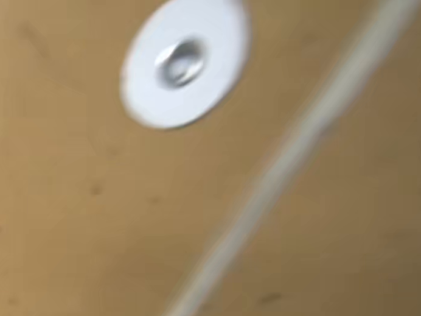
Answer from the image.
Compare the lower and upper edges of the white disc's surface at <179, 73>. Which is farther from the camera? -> Lower.
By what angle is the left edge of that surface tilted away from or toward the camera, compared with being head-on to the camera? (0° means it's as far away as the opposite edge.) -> Toward by 9 deg.
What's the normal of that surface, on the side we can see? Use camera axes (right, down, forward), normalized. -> x=0.20, y=0.31, z=-0.93
